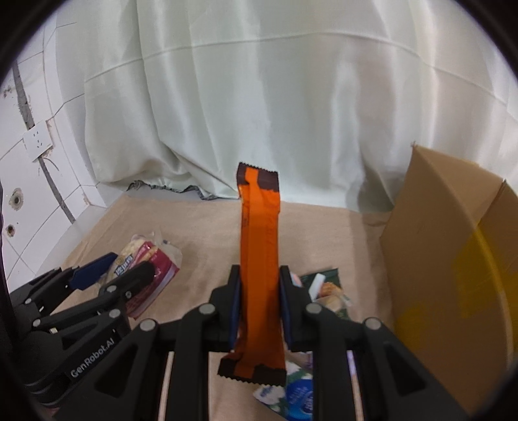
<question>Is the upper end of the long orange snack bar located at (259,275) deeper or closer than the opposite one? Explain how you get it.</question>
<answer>Ends: upper (259,163); lower (259,386)
Axis, lower to upper (right, down, forward): [0.00, -0.82, 0.57]
Result: deeper</answer>
